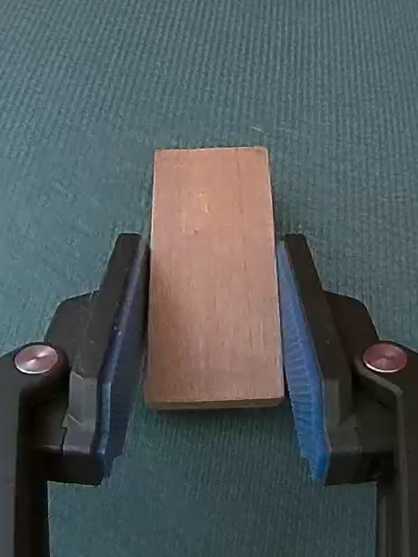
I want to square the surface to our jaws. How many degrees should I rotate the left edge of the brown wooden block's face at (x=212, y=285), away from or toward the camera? 0 degrees
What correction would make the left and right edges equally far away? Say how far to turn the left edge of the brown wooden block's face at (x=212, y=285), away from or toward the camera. turn it away from the camera by 1 degree
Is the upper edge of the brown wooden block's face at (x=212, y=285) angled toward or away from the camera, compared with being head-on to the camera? away
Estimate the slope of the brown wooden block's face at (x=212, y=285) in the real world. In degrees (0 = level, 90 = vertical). 9 degrees
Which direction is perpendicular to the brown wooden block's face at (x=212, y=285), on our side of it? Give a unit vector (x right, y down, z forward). [0.01, -0.33, -0.94]
